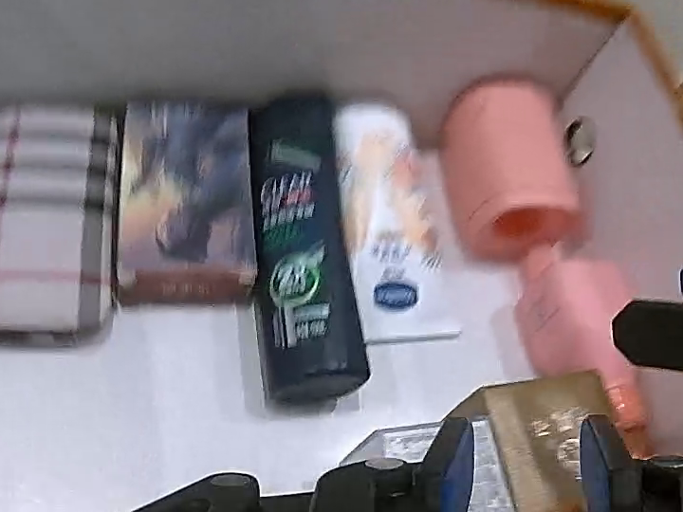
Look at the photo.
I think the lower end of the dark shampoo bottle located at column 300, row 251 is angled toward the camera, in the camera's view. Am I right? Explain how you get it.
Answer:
Ends: lower column 324, row 405; upper column 284, row 96
Axis, upper to lower (right, down, forward): [0.14, 0.88, -0.46]
Result: yes
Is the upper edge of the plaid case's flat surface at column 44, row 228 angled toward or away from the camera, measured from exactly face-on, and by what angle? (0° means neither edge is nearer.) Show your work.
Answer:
Normal (right, down, forward): [0.31, -0.48, -0.82]
Result: 31° away from the camera
